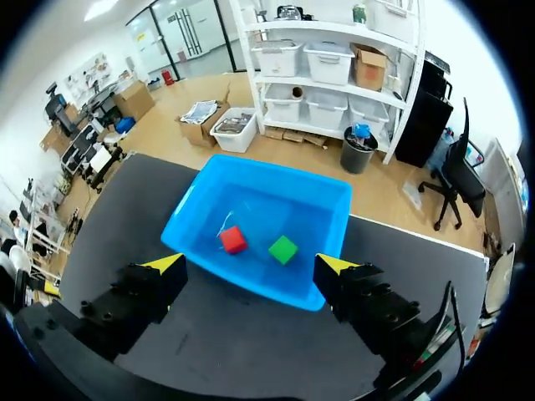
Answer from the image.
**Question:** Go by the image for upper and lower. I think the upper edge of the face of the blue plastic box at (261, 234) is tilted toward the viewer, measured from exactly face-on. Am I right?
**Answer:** nope

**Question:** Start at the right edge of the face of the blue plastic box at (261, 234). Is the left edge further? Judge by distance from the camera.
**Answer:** yep

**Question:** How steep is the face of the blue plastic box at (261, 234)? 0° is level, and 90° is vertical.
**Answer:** 1°

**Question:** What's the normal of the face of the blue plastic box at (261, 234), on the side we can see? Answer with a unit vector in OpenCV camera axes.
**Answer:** x=-0.12, y=-0.49, z=-0.86

